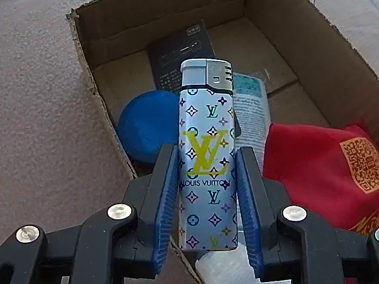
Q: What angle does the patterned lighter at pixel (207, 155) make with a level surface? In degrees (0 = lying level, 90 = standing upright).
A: 10 degrees
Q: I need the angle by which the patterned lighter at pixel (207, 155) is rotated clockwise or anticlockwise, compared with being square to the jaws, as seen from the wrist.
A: 1 degree anticlockwise
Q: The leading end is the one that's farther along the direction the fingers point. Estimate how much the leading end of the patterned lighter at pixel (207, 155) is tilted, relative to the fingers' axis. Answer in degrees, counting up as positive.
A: 51
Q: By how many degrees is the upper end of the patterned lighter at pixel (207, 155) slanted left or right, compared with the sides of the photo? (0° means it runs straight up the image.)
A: 0 degrees
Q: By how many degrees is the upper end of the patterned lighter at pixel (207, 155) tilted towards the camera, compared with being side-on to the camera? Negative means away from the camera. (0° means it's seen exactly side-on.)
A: -10
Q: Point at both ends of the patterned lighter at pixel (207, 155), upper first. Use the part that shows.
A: (206, 58) and (207, 250)
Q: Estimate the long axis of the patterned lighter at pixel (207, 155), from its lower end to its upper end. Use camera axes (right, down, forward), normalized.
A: (0.01, -0.98, 0.19)
